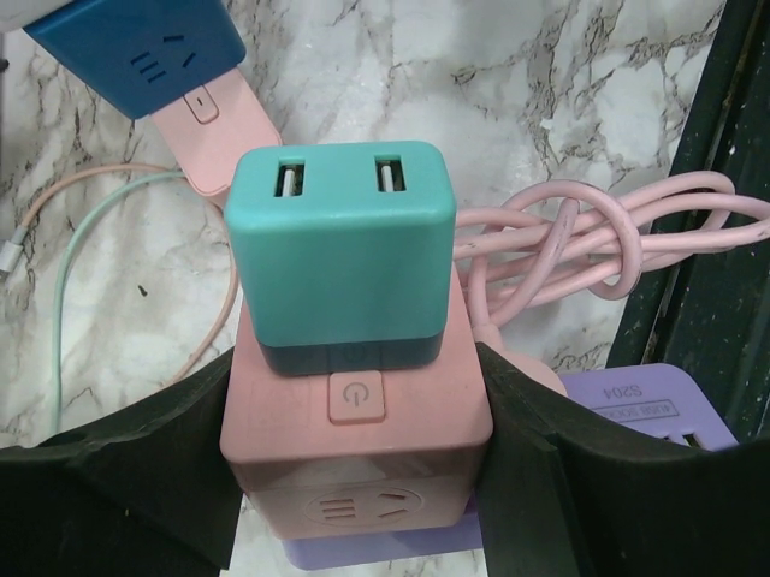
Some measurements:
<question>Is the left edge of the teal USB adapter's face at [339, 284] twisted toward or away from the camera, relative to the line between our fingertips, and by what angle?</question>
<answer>4 deg toward.</answer>
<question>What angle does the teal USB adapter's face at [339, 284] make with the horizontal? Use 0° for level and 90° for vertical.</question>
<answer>44 deg.</answer>
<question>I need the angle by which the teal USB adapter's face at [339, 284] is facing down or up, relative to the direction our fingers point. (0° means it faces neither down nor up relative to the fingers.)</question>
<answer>6 deg up.</answer>
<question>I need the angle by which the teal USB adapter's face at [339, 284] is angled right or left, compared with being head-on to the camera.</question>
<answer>0 deg.</answer>
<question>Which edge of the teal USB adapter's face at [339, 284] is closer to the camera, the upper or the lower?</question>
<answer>Upper.</answer>
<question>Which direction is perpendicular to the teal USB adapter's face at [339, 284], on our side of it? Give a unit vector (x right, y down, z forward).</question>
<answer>x=0.07, y=0.68, z=-0.73</answer>
